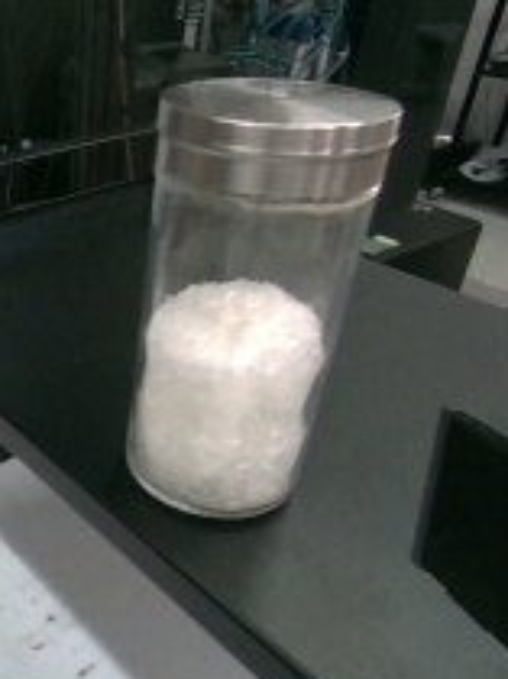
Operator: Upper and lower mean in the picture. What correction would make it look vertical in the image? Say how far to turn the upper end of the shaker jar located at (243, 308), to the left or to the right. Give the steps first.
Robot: Ends: upper (282, 80); lower (207, 516)
Result: Turn it to the left by 10°.
